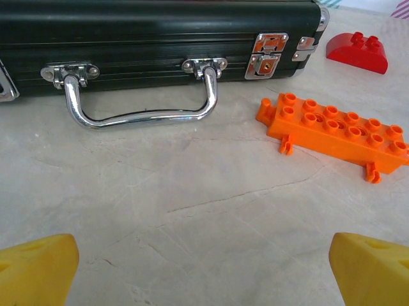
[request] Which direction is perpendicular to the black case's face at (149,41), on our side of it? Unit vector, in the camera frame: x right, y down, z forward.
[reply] (0.28, 0.72, -0.63)
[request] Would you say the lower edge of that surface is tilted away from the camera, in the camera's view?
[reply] yes
